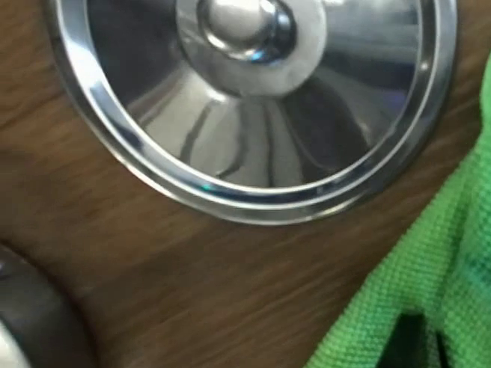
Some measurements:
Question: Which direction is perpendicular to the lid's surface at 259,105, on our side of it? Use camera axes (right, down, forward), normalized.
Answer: x=-0.36, y=0.11, z=-0.92

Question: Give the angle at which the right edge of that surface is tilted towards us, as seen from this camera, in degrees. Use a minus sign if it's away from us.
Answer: 20

